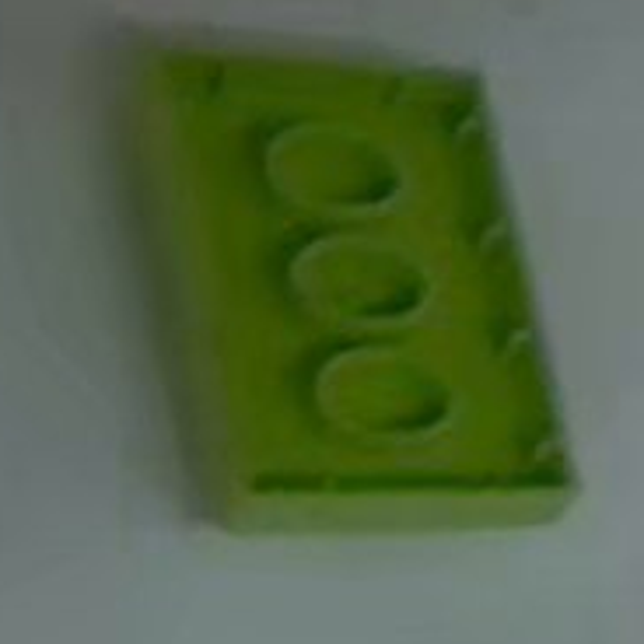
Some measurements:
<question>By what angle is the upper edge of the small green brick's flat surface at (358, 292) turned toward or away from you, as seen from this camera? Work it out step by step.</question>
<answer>Normal (right, down, forward): [0.13, -0.46, -0.88]
Result: away from me by 28 deg</answer>
